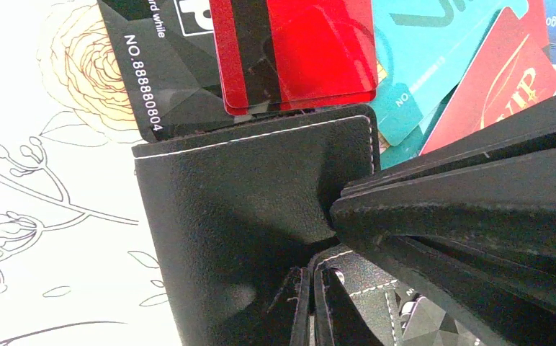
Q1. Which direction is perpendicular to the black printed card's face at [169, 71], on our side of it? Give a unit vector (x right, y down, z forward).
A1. x=0.25, y=0.14, z=-0.96

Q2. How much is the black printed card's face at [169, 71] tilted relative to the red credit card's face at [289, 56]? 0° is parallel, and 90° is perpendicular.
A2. 1°

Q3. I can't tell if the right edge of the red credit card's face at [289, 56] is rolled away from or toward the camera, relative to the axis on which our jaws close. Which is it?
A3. away

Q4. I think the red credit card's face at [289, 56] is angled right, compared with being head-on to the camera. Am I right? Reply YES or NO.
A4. YES

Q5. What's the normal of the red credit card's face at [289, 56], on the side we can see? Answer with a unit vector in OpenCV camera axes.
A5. x=0.25, y=0.16, z=-0.96

